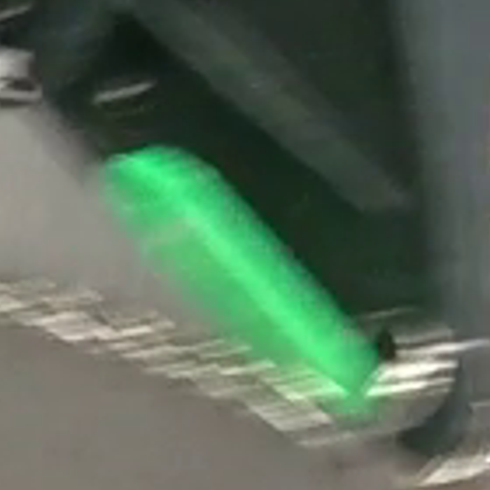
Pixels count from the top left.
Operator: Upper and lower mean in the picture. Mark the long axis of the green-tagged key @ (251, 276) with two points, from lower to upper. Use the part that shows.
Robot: (373, 407) and (127, 144)
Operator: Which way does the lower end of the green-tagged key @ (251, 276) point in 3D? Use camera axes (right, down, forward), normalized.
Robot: x=0.67, y=0.70, z=-0.26
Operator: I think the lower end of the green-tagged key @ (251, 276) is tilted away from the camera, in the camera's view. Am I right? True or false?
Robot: false
